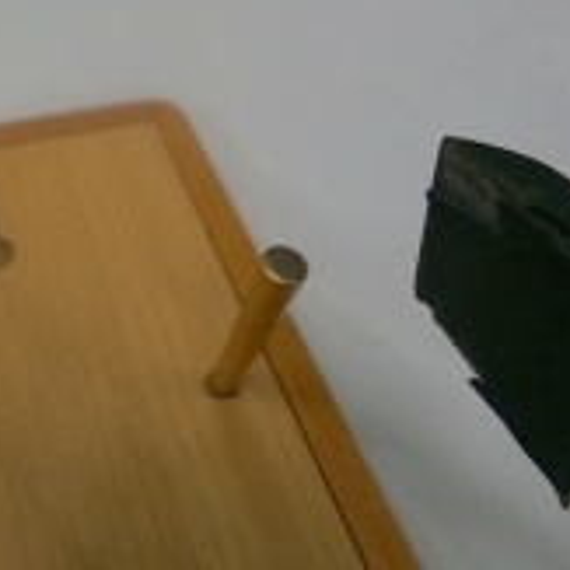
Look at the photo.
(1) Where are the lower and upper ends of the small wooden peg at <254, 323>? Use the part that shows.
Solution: <215, 397> and <293, 250>
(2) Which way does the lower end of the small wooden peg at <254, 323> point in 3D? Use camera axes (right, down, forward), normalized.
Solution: x=-0.32, y=0.57, z=0.76
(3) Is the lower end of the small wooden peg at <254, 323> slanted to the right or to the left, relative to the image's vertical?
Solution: to the left
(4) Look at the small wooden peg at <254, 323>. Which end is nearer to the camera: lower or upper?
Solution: the upper end
